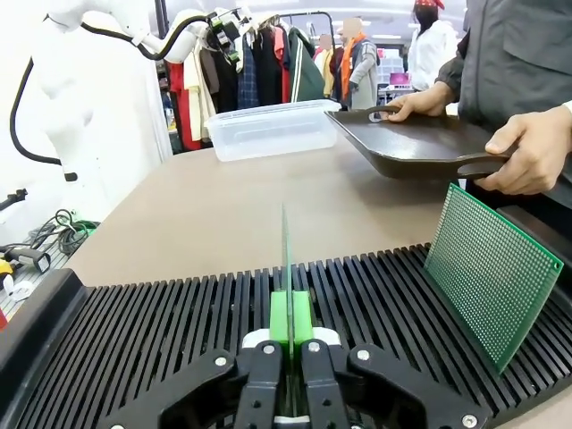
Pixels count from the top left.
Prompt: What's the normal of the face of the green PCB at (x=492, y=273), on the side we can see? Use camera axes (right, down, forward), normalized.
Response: [-0.99, -0.09, -0.12]

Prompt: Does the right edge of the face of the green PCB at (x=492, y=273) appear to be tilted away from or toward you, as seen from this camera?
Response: Toward me.

